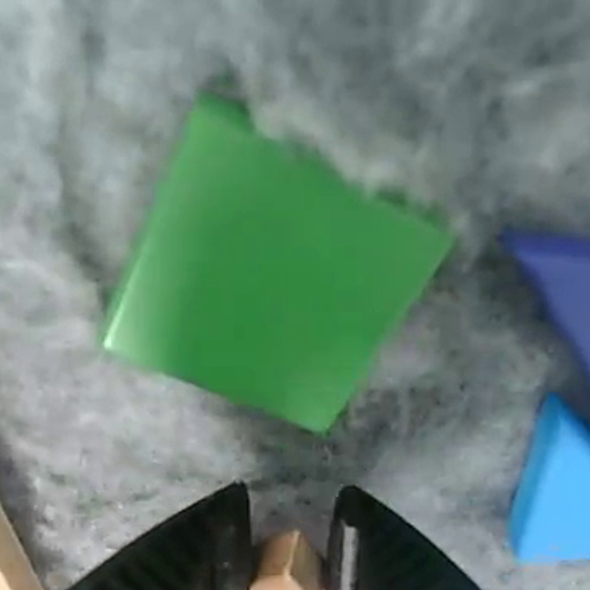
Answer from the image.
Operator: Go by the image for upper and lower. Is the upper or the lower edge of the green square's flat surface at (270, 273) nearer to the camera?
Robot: the upper edge
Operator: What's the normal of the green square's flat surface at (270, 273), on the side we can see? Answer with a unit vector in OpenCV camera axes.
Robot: [0.00, 0.46, -0.89]
